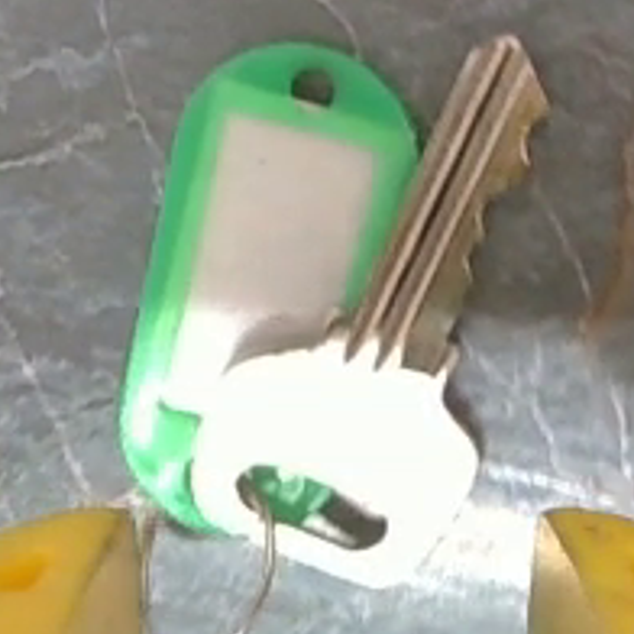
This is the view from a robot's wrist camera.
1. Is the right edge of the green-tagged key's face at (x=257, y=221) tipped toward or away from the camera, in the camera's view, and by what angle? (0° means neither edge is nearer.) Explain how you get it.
Normal (right, down, forward): x=-0.14, y=0.38, z=-0.91
Result: 11° toward
